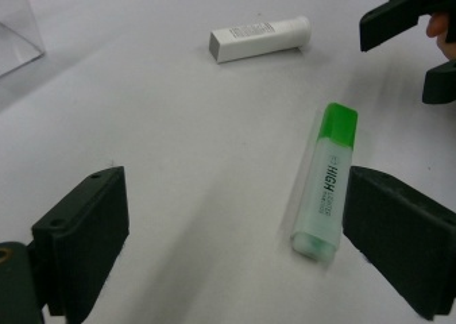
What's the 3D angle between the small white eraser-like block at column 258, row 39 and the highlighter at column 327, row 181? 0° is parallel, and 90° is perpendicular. 45°.
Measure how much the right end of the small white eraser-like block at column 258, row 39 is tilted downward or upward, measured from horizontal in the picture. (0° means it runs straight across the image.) 11° up.
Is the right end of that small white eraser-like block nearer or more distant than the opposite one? More distant.
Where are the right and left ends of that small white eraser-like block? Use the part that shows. column 310, row 29 and column 209, row 49
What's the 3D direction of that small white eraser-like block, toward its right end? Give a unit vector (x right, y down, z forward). x=0.89, y=-0.29, z=0.34
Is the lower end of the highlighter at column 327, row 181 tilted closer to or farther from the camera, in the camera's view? Closer.
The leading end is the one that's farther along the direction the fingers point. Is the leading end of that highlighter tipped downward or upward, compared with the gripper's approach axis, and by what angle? 35° up.
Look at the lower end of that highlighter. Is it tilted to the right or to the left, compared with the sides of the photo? Left.
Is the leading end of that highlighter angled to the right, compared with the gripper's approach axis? Yes.
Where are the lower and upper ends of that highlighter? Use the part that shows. column 313, row 259 and column 341, row 103
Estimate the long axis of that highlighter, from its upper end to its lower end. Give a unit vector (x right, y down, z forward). x=-0.33, y=0.74, z=-0.59
